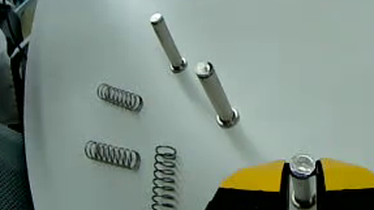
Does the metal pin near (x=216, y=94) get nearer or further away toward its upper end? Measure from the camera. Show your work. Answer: Ends: upper (x=200, y=62); lower (x=232, y=125)
Axis, lower to upper (right, down, forward): x=-0.37, y=-0.57, z=-0.74
Result: Nearer
